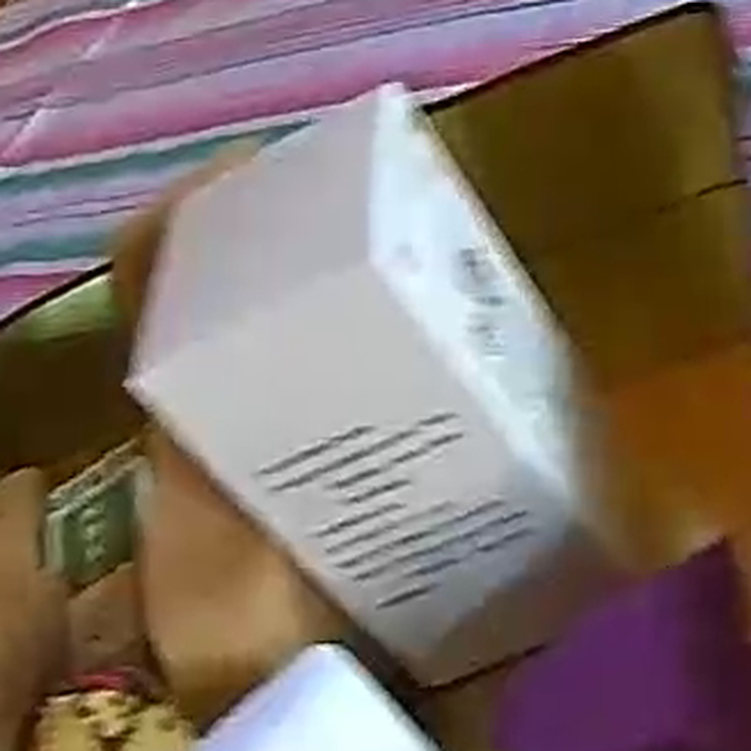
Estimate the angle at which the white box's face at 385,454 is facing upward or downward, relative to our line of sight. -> Downward by 44°
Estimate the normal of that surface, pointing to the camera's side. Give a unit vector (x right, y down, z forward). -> (-0.03, 0.65, -0.76)
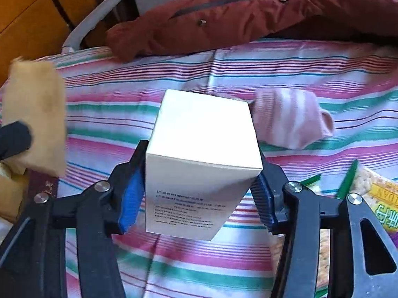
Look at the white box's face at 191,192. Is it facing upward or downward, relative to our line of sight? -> Downward
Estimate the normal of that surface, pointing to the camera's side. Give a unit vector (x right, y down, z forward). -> (-0.04, 0.70, -0.71)
